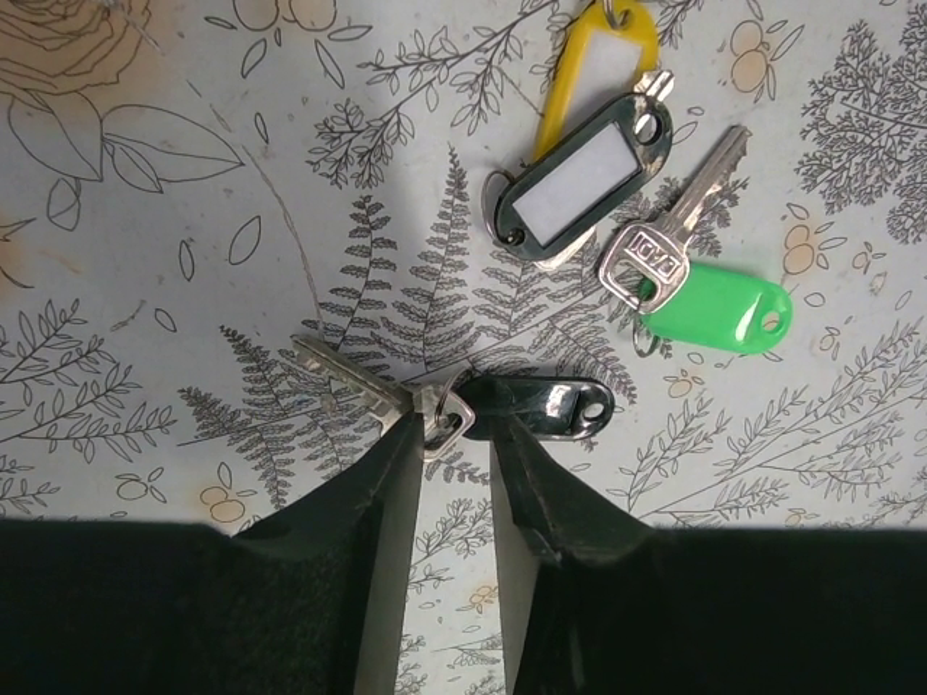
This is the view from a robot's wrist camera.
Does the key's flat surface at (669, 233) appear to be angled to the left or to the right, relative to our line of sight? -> right
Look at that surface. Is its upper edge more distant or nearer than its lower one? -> nearer
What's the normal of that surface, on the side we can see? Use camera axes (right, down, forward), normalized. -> [0.19, 0.33, -0.93]
